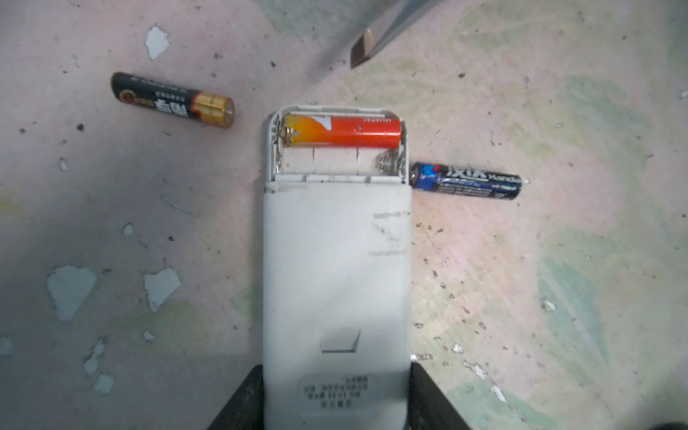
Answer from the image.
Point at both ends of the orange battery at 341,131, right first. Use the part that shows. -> 401,133 and 281,130
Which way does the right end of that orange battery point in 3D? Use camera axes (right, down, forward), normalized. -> x=1.00, y=0.02, z=0.04
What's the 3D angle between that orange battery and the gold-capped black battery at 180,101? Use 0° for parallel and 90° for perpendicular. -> 12°
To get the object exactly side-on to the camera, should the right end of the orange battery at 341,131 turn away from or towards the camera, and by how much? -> Turn it 1° towards the camera
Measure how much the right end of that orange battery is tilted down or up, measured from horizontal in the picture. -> 1° down
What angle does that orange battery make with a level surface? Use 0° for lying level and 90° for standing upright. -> 2°
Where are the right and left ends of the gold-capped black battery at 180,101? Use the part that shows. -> 234,115 and 111,84
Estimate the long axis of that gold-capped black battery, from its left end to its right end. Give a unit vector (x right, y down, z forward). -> x=0.97, y=0.23, z=0.06
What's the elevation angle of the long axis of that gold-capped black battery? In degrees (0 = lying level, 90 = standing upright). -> 0°
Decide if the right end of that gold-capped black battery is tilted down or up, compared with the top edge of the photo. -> Down
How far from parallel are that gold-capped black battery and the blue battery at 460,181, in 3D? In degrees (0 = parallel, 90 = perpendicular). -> 7°
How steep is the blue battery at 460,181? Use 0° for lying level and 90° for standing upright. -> 2°
